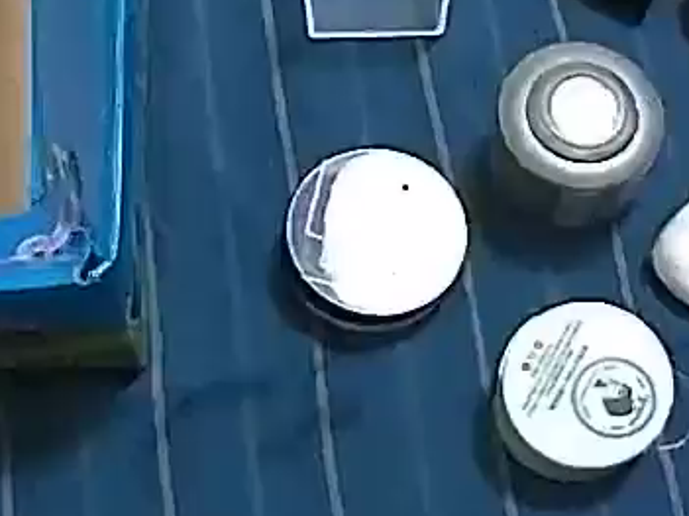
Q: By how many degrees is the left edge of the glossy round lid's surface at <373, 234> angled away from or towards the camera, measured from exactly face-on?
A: Towards by 6°.
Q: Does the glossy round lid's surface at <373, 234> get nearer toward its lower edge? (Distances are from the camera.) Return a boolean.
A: True
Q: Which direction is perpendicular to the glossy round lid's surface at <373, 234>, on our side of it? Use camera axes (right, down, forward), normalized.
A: [0.07, -0.27, -0.96]
